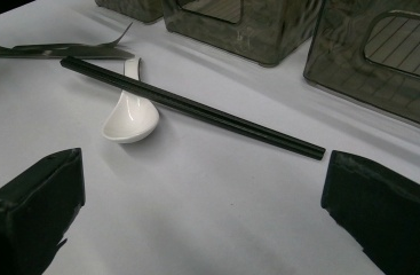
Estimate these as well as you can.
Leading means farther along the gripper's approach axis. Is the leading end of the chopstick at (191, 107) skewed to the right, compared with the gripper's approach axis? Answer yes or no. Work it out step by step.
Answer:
Ends: left (61, 59); right (322, 156)
Axis, right to left (right, down, forward): x=-0.89, y=-0.37, z=0.26
Fingers: x=-0.13, y=-0.31, z=0.94
Result: No
